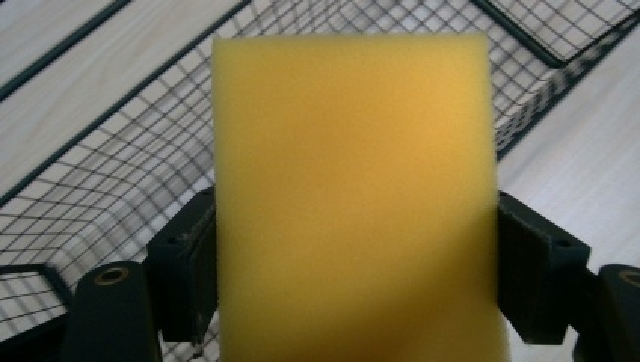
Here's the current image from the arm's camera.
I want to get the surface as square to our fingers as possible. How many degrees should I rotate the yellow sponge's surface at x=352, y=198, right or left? turn it left by 2 deg
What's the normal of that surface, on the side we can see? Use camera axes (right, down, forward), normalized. (0.04, 0.00, -1.00)
